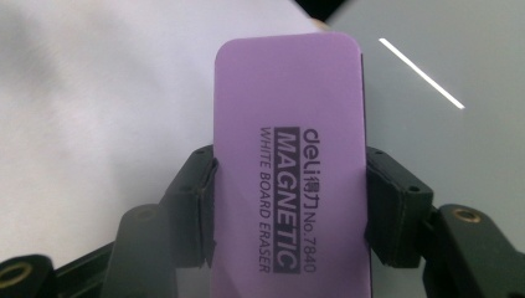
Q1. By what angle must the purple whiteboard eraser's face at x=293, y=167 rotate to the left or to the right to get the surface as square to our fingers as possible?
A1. Turn it 9 deg to the right.

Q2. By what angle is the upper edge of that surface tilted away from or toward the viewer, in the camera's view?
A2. 4 deg away from the viewer.

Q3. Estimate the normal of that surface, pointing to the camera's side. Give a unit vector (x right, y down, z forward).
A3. (-0.13, -0.14, -0.98)

